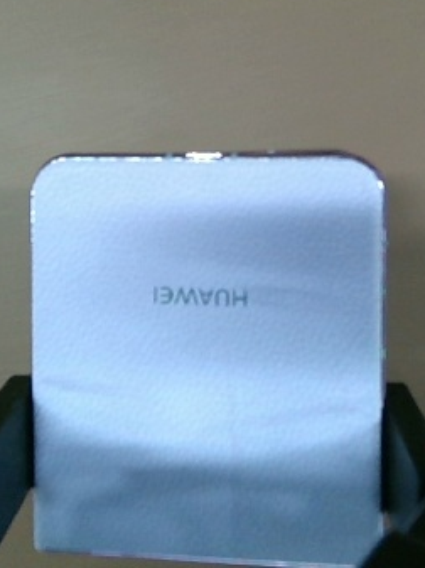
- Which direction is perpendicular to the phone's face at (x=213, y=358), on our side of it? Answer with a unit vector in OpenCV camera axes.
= (-0.15, 0.16, -0.98)
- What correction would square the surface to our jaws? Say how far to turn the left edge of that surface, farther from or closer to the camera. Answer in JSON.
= {"turn": "closer", "degrees": 5}
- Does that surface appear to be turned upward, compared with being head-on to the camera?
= no
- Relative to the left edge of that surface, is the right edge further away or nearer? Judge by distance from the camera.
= nearer
